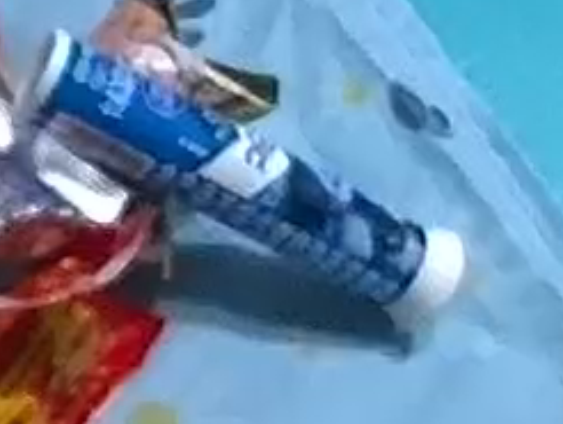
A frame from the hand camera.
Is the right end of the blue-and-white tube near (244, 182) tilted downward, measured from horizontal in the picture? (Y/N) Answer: Y
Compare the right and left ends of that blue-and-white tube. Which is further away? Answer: right
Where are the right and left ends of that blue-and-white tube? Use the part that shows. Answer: (453, 297) and (32, 68)
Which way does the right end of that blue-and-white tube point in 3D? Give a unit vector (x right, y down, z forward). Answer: (0.81, 0.43, 0.39)
